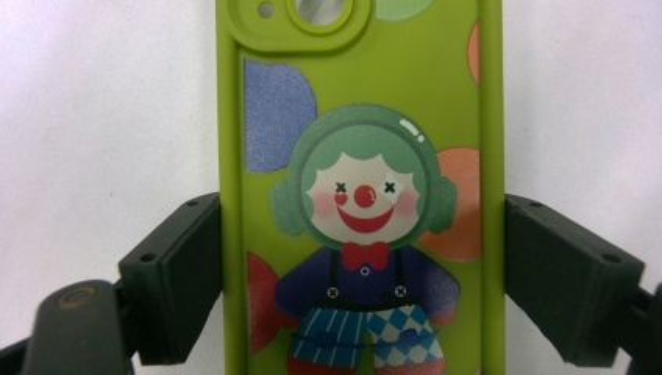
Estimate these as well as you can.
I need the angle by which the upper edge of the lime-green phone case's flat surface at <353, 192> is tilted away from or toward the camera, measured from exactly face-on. 3° toward the camera
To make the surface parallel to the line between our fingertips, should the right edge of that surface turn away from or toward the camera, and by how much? Turn it 2° away from the camera
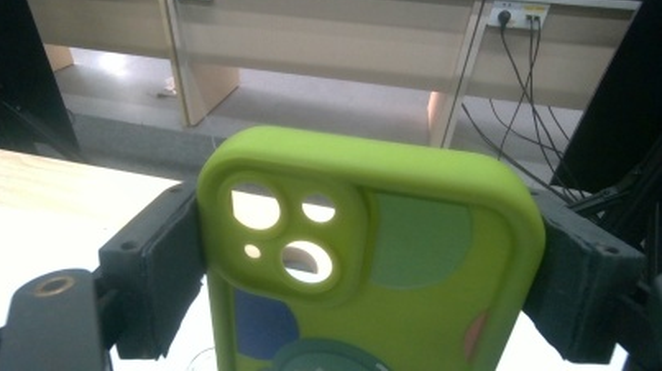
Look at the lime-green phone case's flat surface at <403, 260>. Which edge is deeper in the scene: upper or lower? The lower edge
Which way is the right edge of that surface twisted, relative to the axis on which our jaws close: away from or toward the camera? Toward the camera
